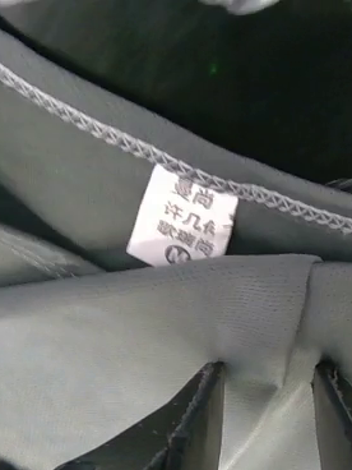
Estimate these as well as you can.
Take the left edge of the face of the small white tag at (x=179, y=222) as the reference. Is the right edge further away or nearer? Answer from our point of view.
nearer
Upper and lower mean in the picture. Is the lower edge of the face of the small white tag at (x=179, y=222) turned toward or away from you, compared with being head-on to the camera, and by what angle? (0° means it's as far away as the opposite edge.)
28 deg away
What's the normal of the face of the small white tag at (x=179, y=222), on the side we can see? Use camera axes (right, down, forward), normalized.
[-0.34, 0.47, -0.82]
